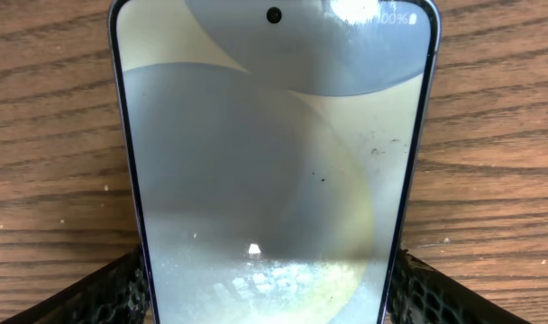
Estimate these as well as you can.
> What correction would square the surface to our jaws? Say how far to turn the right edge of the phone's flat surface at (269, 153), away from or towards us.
0°
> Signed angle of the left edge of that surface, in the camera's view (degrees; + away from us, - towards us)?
0
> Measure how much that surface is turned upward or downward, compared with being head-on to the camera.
17° downward
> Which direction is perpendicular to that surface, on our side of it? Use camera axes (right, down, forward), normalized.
(0.01, 0.32, -0.95)
